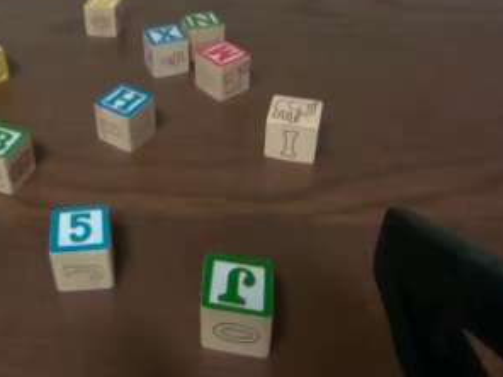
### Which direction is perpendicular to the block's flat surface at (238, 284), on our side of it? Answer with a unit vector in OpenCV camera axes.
(0.06, -0.73, -0.68)

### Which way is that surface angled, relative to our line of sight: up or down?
up

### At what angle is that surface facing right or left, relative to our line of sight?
4 degrees right

